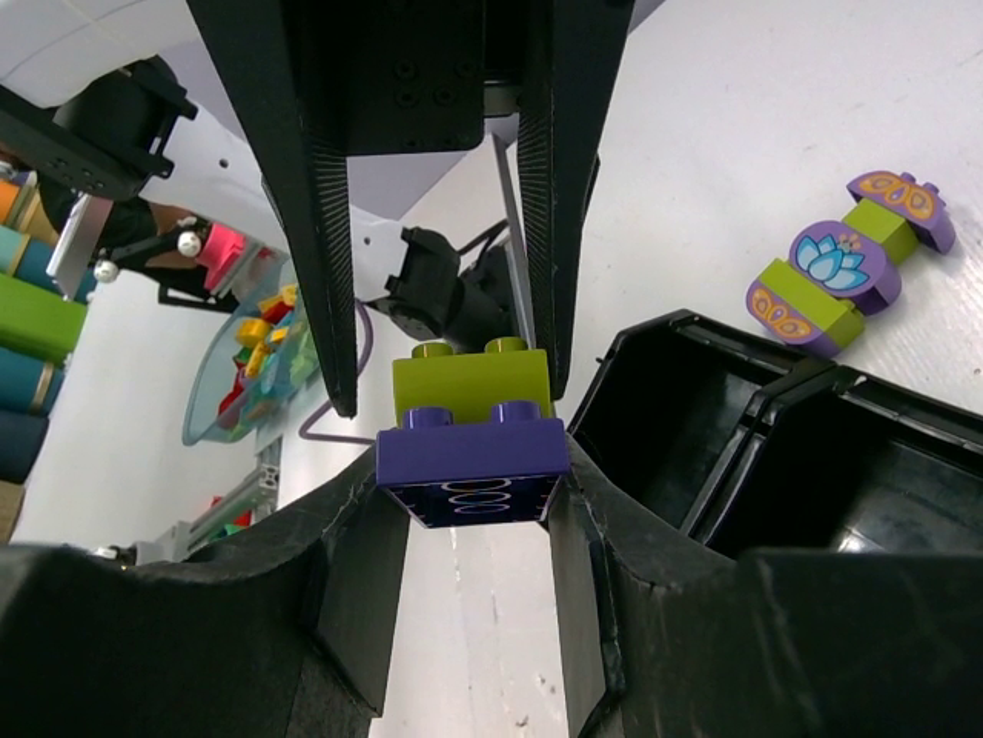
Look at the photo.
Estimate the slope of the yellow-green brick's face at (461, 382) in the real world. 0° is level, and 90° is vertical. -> 48°.
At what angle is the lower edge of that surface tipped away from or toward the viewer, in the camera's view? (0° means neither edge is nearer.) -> Toward by 13°.
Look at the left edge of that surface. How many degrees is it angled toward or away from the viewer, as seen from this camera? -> Away by 2°.
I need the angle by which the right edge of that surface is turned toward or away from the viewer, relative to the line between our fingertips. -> Away by 2°.
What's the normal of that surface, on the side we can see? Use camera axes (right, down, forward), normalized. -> (0.01, -0.25, -0.97)
